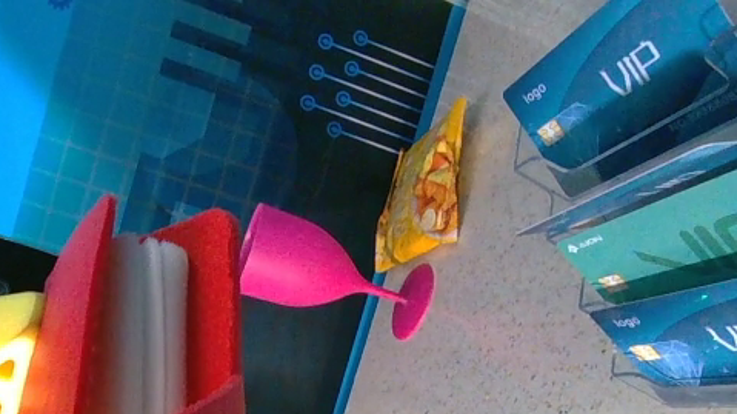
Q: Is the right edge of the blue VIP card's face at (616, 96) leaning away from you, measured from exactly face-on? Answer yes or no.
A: No.
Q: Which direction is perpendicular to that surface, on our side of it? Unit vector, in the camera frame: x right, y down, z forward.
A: [-0.74, 0.46, -0.49]
